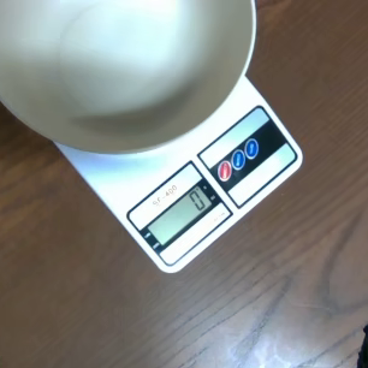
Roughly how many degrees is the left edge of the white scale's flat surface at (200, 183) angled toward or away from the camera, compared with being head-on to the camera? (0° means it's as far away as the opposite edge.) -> 12 deg toward
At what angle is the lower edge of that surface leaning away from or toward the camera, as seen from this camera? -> 3 deg toward
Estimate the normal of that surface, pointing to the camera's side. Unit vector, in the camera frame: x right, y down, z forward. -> (0.16, -0.05, -0.99)
